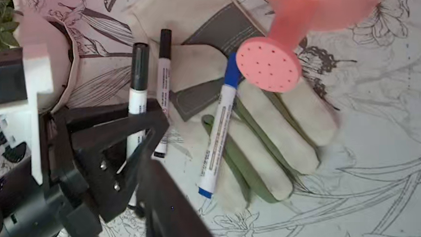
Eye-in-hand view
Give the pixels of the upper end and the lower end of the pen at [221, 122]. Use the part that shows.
[237, 53] and [204, 196]
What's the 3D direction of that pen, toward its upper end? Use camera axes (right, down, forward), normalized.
x=0.30, y=-0.95, z=0.12
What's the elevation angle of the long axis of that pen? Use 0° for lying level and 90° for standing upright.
3 deg
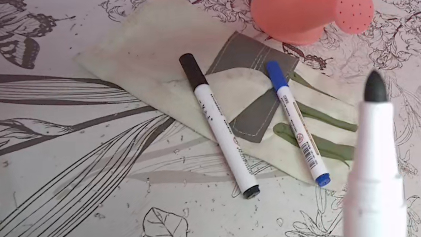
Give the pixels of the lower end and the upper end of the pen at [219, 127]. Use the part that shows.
[252, 197] and [185, 53]
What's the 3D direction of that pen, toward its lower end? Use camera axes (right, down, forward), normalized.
x=0.38, y=0.82, z=-0.43
